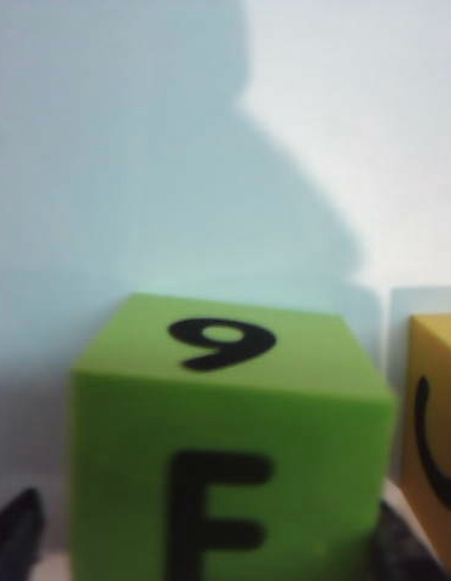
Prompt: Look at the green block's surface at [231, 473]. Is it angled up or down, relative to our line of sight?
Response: Down

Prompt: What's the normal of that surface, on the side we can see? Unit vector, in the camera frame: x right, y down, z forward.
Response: x=-0.03, y=0.21, z=-0.98

